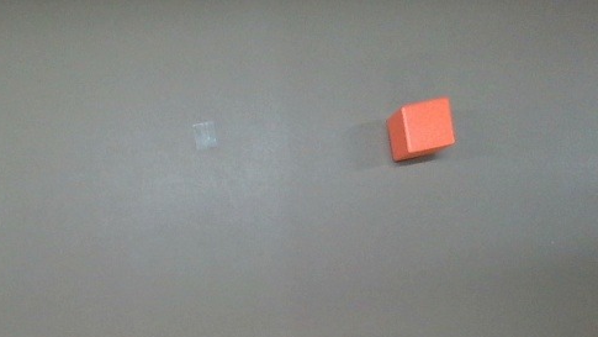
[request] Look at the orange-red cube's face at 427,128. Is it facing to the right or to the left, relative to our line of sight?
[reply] to the right
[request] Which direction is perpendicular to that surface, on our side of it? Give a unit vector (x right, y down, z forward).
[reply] [0.11, -0.07, -0.99]
